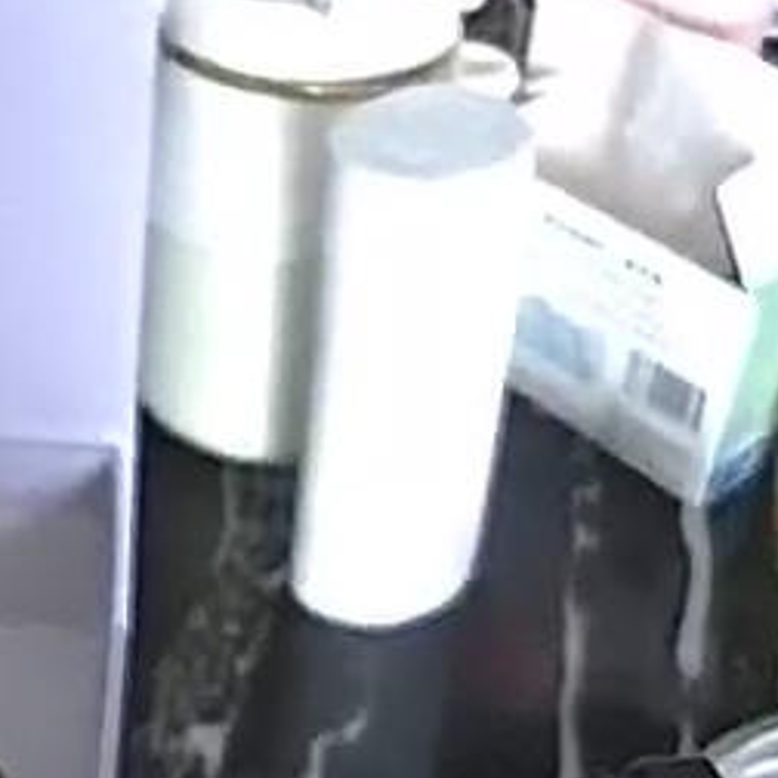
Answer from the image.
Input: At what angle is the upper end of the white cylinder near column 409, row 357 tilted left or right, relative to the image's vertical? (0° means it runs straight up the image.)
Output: Right by 8°
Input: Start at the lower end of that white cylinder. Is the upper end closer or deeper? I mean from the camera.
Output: Closer
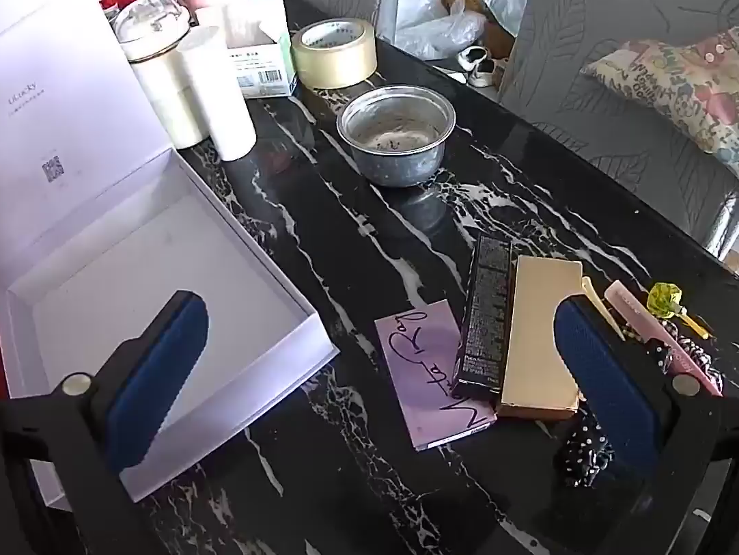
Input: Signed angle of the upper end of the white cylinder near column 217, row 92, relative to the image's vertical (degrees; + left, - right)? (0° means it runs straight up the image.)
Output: 19
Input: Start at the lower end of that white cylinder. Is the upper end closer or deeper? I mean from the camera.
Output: Closer
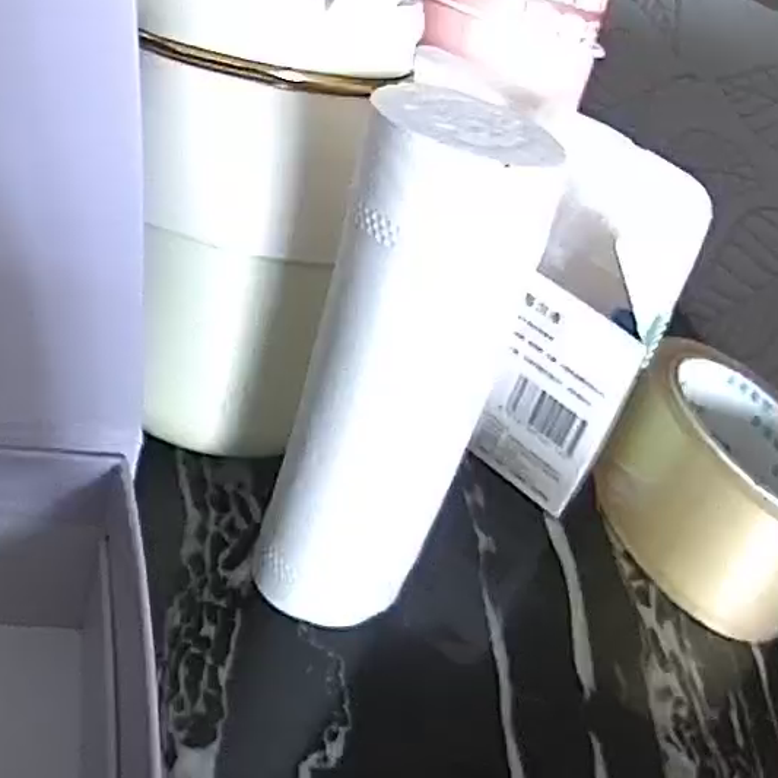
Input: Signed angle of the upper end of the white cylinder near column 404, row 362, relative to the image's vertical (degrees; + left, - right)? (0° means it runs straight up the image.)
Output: -18
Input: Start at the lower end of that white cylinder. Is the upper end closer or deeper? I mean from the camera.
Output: Closer
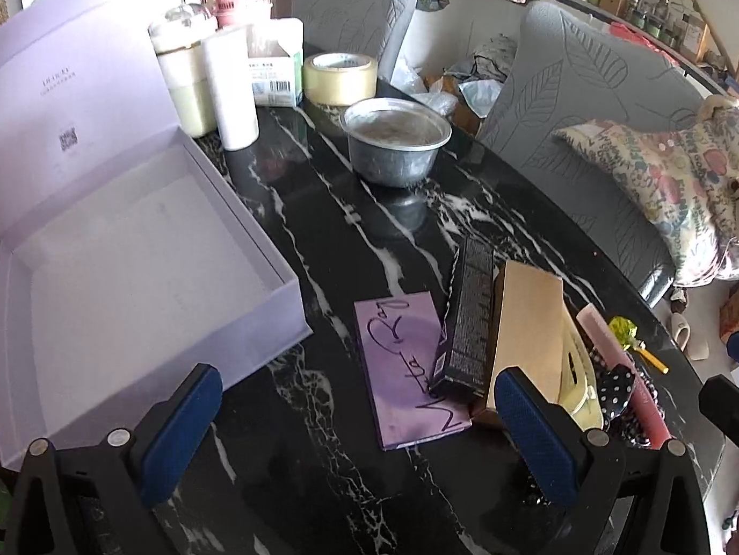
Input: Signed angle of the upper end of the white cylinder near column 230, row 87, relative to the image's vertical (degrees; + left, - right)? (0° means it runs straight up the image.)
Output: 10
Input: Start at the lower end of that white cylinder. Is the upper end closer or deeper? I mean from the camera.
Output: Closer
